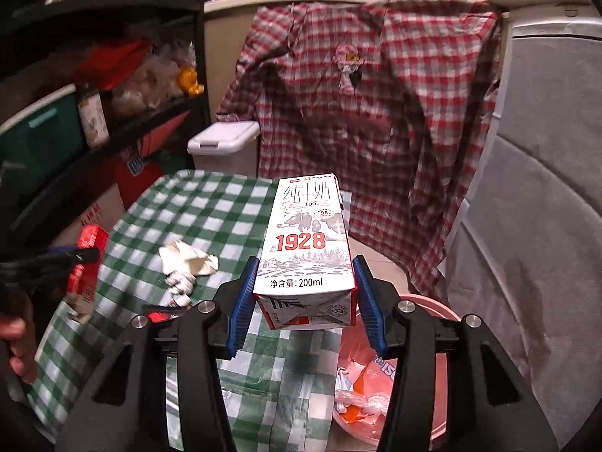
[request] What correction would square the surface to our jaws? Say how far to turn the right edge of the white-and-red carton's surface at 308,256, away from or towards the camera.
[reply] turn it 8° away from the camera
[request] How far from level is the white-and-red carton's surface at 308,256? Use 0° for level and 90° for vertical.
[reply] 9°
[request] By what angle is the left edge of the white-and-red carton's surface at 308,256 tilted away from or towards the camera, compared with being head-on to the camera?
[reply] 9° away
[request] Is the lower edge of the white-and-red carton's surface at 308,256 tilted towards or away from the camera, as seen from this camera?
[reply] towards
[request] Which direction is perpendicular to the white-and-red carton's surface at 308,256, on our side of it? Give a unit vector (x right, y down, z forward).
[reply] (-0.15, -0.71, -0.69)
